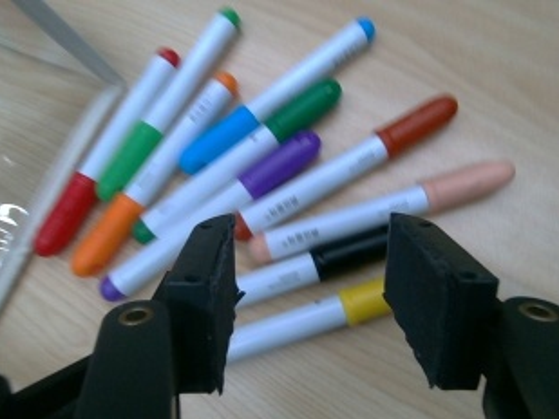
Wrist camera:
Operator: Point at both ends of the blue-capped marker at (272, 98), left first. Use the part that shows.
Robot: (181, 168) and (372, 23)
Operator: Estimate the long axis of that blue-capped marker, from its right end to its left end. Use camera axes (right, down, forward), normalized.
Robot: [-0.76, 0.63, -0.17]
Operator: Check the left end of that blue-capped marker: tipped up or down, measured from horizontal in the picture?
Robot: down
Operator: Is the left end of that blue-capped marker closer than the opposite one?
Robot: yes
